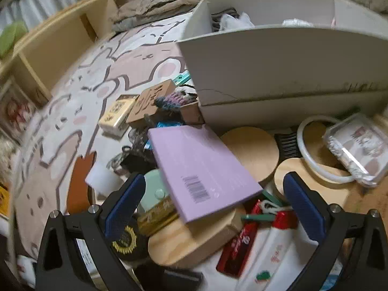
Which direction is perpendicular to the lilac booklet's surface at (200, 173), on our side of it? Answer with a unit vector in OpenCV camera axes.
x=0.11, y=-0.72, z=-0.69

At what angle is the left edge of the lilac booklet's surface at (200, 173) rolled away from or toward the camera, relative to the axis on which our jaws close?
Toward the camera by 10 deg

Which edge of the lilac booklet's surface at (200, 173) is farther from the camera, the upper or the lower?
The upper edge

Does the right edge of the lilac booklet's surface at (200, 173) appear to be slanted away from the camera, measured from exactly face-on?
Yes

